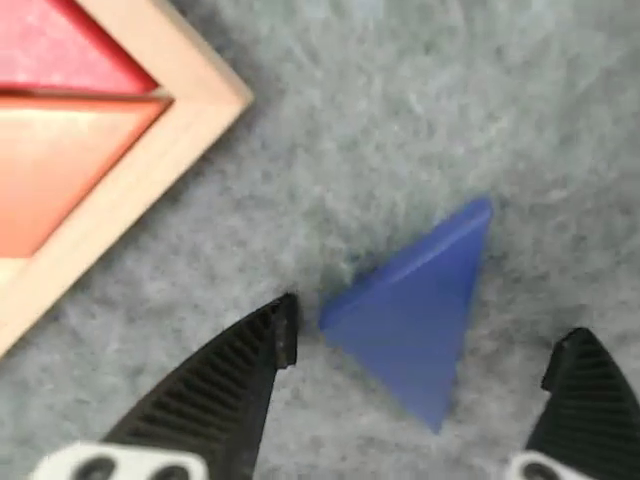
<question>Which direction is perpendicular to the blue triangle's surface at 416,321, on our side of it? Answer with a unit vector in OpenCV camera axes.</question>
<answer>(-0.02, 0.47, -0.88)</answer>
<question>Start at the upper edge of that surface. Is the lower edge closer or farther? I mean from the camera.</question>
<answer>Farther</answer>
